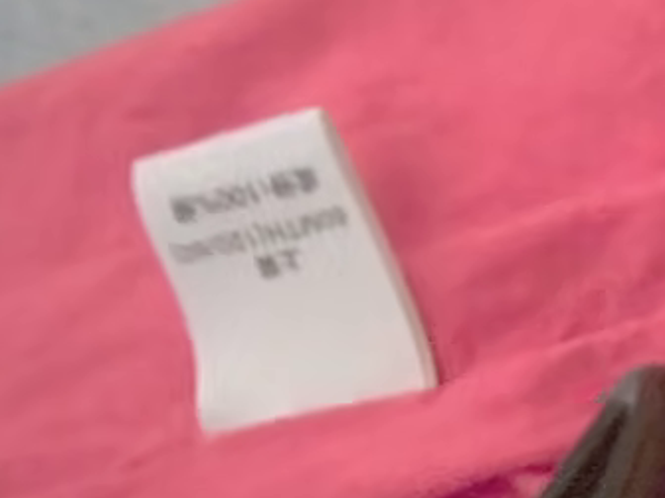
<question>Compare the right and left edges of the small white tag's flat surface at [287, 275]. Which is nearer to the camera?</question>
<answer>The right edge</answer>
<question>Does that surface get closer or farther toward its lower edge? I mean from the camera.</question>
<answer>Farther</answer>
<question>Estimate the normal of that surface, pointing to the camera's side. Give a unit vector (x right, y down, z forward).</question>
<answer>(-0.49, 0.35, -0.80)</answer>
